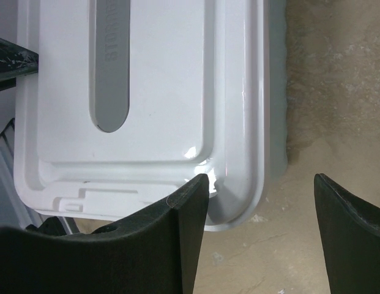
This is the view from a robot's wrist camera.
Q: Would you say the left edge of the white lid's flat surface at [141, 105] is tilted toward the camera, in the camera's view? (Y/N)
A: N
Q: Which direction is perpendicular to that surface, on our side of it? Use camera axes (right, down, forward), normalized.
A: (-0.57, -0.06, -0.82)
